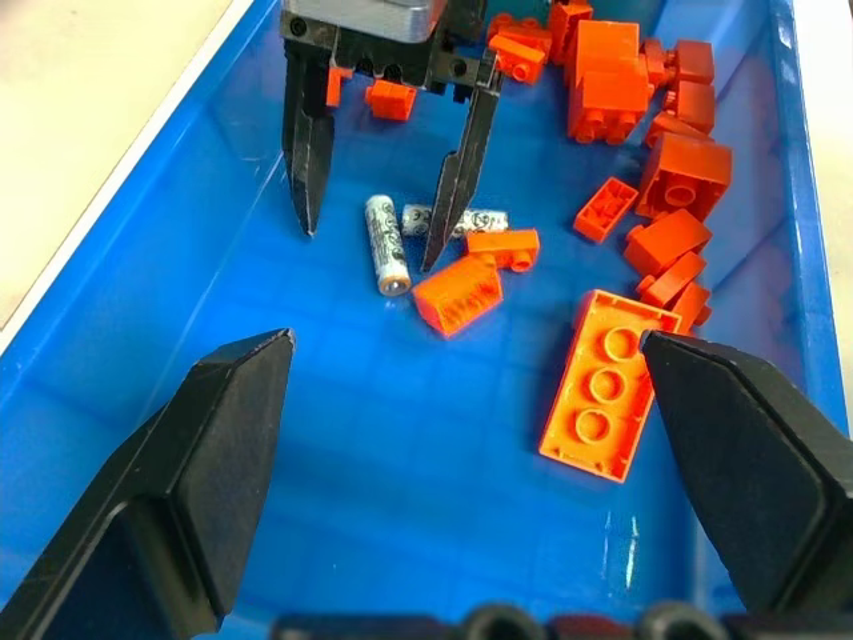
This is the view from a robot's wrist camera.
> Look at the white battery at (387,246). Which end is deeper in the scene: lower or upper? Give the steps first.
Ends: upper (375,195); lower (398,295)
Axis, lower to upper (right, down, forward): (-0.21, -0.84, 0.50)
Result: the upper end
